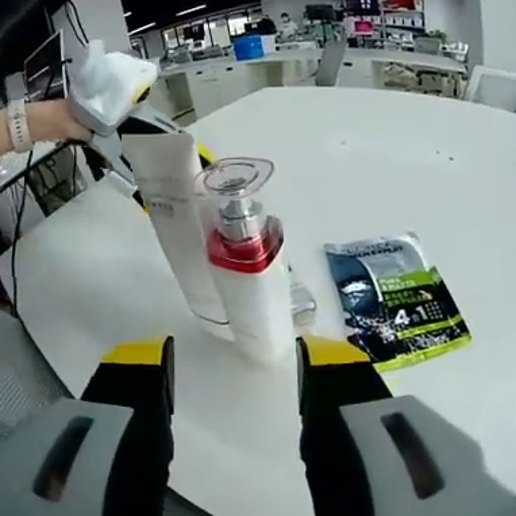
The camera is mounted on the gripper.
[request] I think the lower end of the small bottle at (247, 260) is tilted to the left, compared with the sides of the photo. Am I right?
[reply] no
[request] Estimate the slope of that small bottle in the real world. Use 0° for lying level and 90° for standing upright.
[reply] 82 degrees
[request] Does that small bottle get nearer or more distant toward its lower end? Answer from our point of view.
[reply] more distant
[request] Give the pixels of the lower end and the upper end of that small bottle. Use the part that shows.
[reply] (272, 361) and (223, 159)
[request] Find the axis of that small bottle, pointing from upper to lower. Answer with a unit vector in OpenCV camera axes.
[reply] (0.18, 0.79, 0.58)
